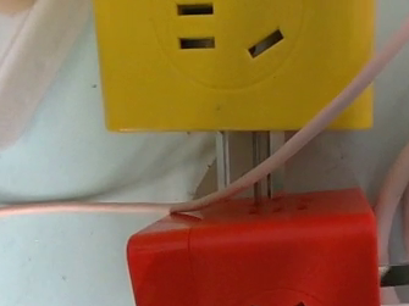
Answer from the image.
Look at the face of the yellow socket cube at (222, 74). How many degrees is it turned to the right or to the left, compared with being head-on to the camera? To the left by 11°
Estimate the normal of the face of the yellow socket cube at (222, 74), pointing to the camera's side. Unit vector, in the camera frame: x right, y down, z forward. x=-0.23, y=0.04, z=-0.97
